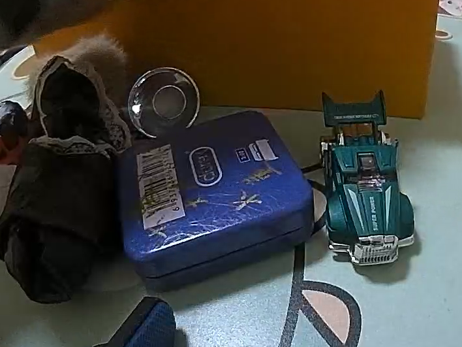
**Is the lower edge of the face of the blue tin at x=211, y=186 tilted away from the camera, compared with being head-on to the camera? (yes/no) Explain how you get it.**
Normal (right, down, forward): x=-0.18, y=-0.74, z=-0.65
Result: no

